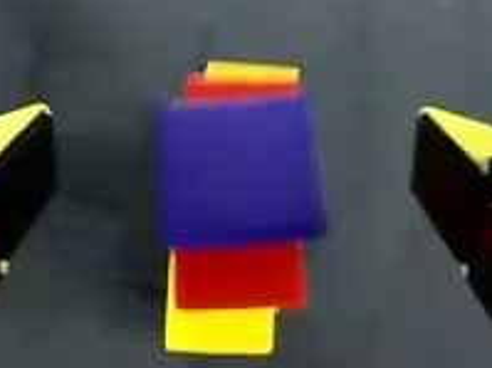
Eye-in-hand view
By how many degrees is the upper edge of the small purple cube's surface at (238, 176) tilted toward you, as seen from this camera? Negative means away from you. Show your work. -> Normal (right, down, forward): x=0.03, y=-0.13, z=-0.99
Result: -8
